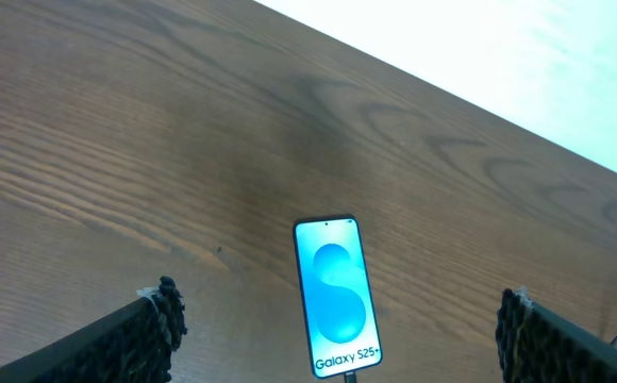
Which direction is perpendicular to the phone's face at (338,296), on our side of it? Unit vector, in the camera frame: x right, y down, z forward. x=0.21, y=-0.34, z=-0.92
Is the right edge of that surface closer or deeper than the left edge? deeper
